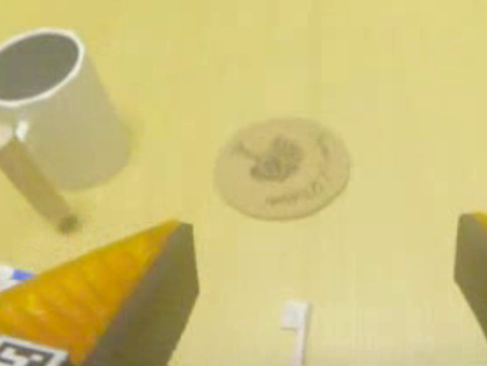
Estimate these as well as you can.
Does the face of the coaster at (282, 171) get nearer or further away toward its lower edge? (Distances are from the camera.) Nearer.
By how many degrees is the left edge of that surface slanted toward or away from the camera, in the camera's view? Away by 7 degrees.
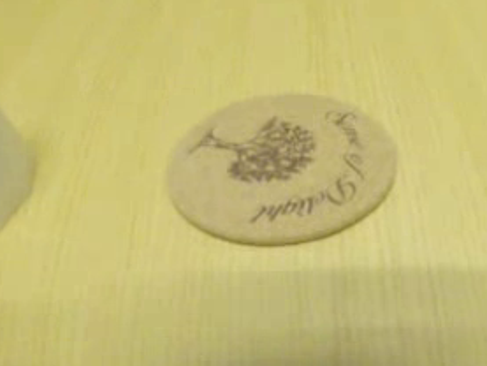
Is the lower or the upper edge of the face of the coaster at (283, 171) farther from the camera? Upper.
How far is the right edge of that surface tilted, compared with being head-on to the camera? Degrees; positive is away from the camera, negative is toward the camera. -5
